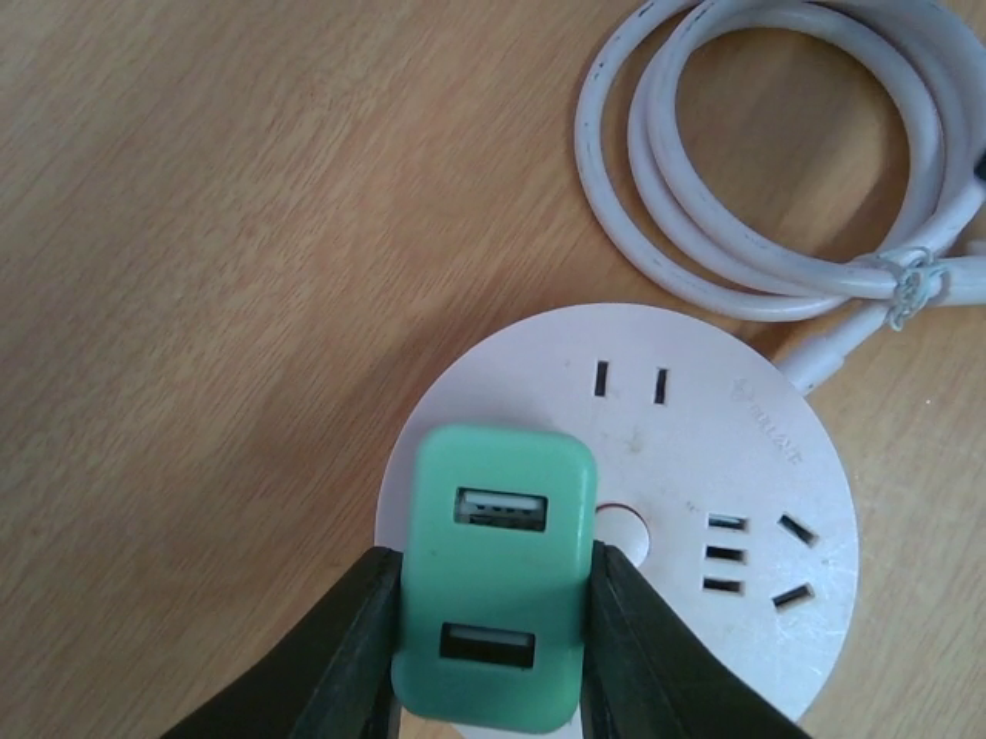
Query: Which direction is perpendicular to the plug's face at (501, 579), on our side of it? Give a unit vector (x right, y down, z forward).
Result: [-0.03, -0.15, -0.99]
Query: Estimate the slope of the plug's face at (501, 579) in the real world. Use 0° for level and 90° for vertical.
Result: 2°
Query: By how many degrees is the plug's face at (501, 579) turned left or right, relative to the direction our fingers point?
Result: 2° left
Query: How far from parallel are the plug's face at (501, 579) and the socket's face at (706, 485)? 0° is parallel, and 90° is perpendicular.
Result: 2°
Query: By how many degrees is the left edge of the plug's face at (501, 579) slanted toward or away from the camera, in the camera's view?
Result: 1° away from the camera
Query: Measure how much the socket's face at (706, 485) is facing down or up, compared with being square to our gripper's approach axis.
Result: 33° up
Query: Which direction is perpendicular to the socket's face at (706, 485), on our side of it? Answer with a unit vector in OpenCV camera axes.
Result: [-0.02, -0.12, -0.99]
